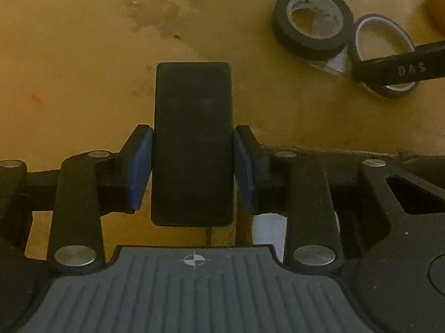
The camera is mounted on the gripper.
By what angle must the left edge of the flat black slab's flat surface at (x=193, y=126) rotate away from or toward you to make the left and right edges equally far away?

turn it away from me by 2 degrees

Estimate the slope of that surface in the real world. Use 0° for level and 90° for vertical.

11 degrees

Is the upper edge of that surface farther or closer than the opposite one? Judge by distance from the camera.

farther

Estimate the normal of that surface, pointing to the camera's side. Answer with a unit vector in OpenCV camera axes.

(0.10, -0.19, -0.98)

